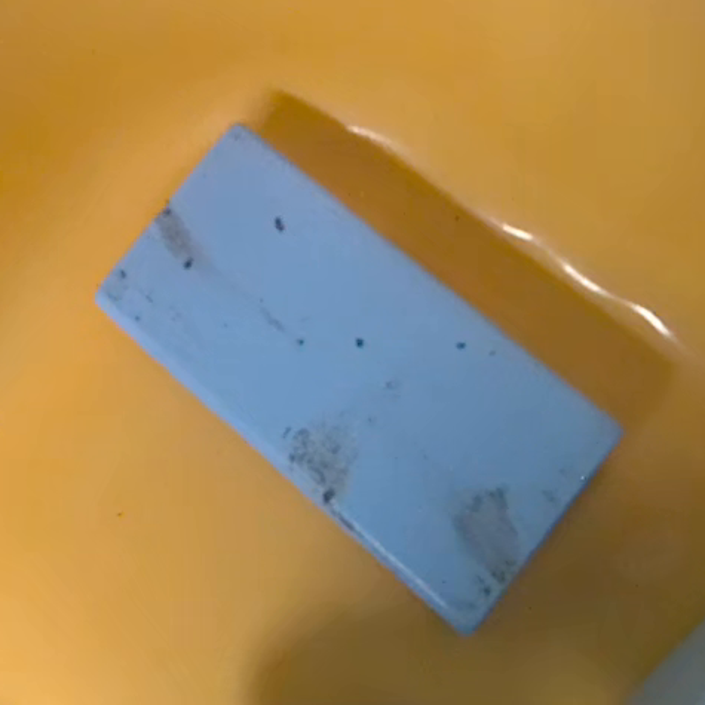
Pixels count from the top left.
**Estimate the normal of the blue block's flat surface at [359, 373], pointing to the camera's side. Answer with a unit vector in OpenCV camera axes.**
[-0.07, -0.17, -0.98]

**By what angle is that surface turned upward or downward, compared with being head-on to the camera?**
Up by 9 degrees.

